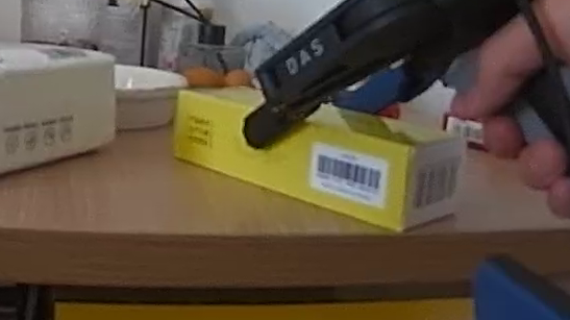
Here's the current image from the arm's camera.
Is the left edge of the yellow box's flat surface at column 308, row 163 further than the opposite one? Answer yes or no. yes
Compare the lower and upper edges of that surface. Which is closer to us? the upper edge
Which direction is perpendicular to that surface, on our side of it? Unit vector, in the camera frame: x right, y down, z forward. [-0.64, 0.11, -0.76]
